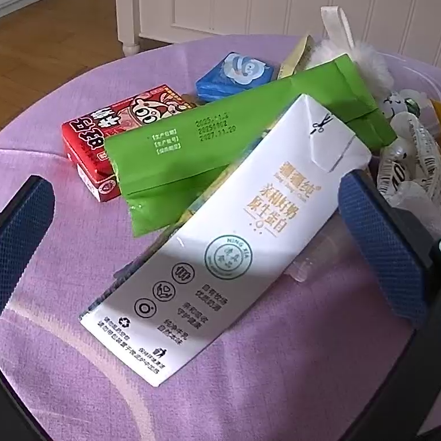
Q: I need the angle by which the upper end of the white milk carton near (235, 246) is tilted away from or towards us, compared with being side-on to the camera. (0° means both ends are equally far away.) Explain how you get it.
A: Ends: upper (335, 116); lower (119, 361)
Axis, lower to upper (right, down, forward): [0.64, -0.76, -0.01]
Result: 3° towards us
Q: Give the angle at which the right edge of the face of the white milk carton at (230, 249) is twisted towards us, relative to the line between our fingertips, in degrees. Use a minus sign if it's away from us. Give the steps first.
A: Normal (right, down, forward): [0.06, 0.06, -1.00]
Line between the fingertips: [1.00, -0.01, 0.08]
Result: 1
